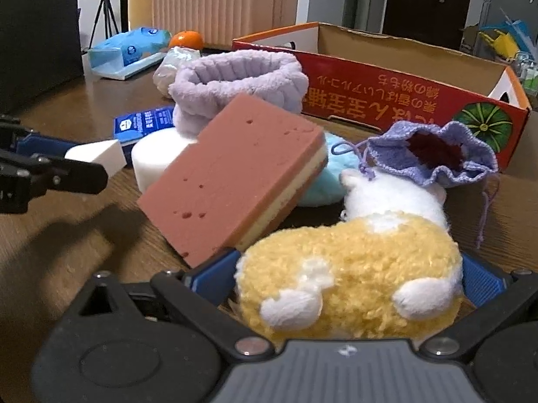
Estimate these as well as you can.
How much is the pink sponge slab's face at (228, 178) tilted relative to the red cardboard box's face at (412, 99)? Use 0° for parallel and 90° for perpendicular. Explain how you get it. Normal (right, down, forward): x=-0.25, y=-0.47, z=-0.84
Other normal: x=-0.53, y=0.57, z=-0.62
Result: 67 degrees
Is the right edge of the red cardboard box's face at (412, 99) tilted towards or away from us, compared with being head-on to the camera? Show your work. Normal (right, down, forward): x=-0.53, y=0.57, z=-0.62
Result: Towards
